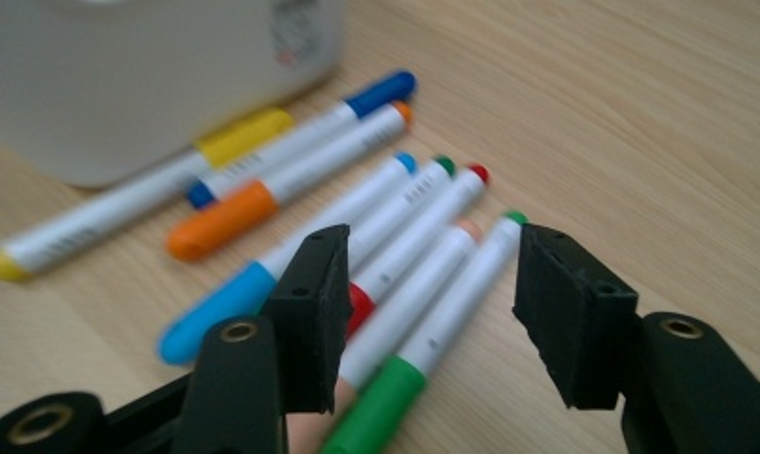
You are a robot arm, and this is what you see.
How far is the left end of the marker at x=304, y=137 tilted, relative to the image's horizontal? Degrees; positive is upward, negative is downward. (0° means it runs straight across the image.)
-30

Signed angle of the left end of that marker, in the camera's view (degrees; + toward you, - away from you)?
21

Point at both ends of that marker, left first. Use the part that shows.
x=190, y=202 and x=413, y=76

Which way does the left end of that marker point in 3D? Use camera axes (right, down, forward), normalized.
(-0.75, 0.55, -0.36)

